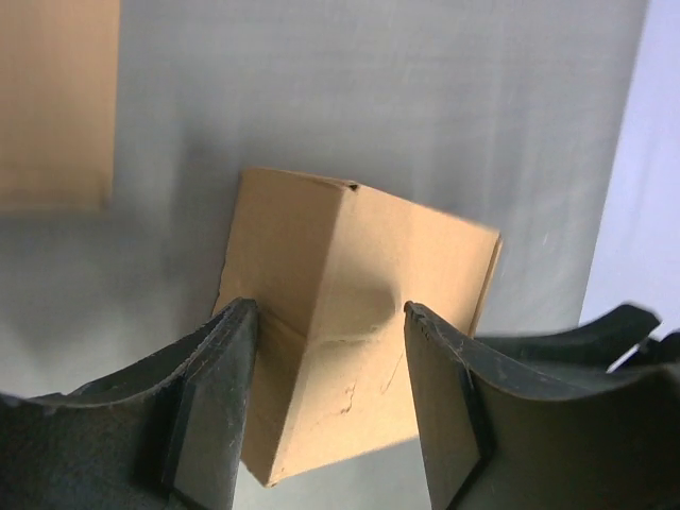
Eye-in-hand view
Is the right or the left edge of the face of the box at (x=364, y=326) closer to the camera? The left edge
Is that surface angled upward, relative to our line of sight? No
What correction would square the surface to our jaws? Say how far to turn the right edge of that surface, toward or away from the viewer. Turn it 42° toward the viewer
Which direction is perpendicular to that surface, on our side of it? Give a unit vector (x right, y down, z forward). (0.68, 0.28, -0.68)
